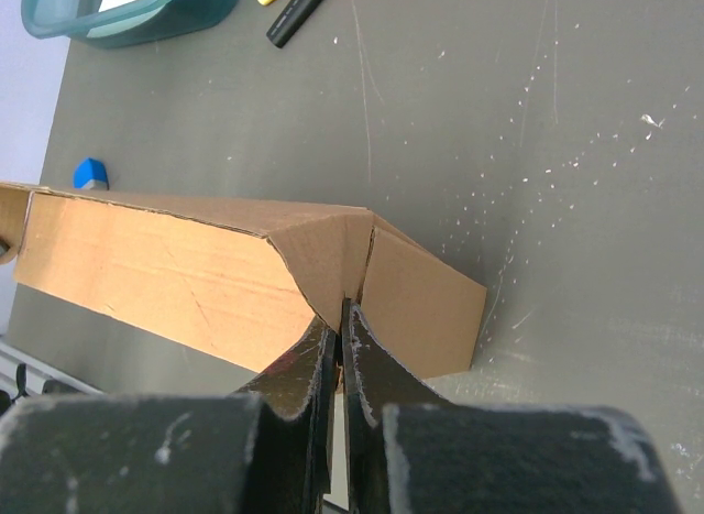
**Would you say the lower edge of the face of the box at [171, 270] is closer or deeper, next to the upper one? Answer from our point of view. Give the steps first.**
Normal (right, down, forward): (-0.49, -0.13, -0.86)
Result: Closer.

